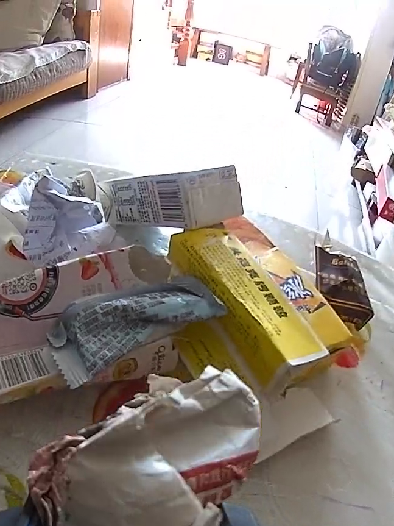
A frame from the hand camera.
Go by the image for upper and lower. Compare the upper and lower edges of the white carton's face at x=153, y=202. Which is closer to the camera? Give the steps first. Normal (right, down, forward): [-0.73, 0.29, -0.62]
Result: the upper edge
